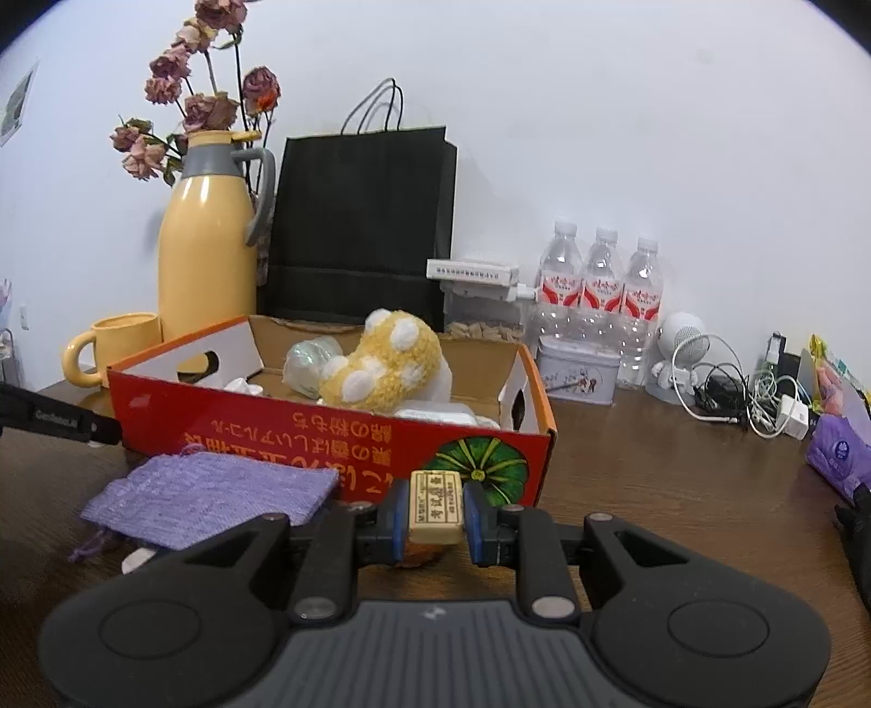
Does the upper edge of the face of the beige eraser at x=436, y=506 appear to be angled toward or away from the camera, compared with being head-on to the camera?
Away from the camera.
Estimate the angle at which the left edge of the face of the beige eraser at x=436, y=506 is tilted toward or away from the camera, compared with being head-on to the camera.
3 degrees away from the camera.
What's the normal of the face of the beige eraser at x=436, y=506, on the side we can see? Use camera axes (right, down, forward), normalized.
[-0.04, -0.87, -0.48]
